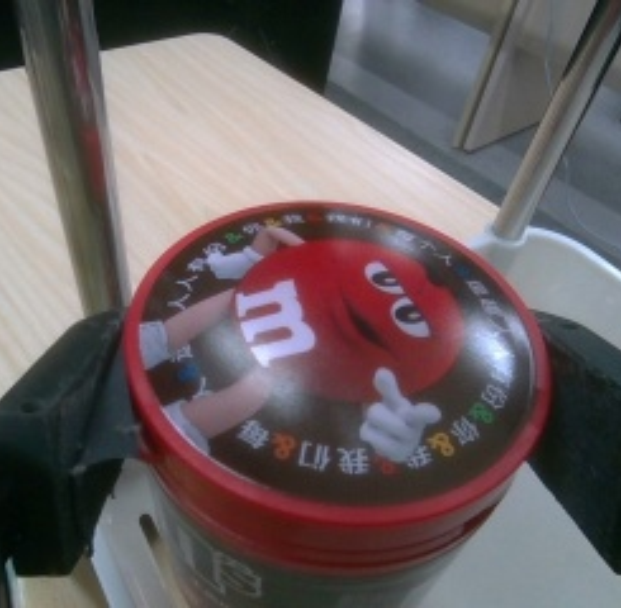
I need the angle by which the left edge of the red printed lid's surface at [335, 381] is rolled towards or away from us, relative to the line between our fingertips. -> 3° towards us
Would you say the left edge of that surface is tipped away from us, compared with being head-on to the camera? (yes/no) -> no
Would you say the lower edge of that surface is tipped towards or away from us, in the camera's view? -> towards us
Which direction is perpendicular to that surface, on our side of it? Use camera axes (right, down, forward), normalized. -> (0.11, -0.67, -0.73)
